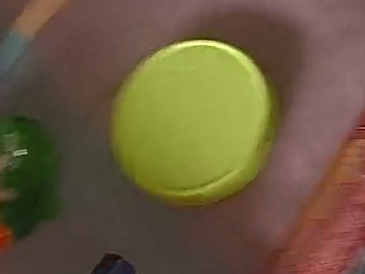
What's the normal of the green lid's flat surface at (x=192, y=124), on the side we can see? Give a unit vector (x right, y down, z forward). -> (-0.39, -0.29, -0.87)
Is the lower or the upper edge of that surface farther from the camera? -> The upper edge.
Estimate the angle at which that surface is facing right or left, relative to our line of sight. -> Left by 23°.
